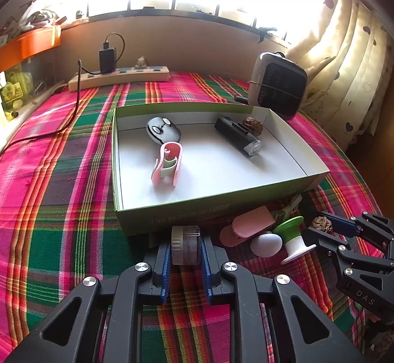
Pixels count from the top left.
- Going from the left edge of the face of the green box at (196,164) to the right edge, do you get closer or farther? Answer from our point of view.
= Farther.
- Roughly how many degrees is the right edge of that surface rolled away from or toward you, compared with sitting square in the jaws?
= Away by 7 deg.
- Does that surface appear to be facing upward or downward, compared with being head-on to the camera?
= Up.
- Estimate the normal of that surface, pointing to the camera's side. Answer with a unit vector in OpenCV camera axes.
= x=0.19, y=-0.64, z=-0.75
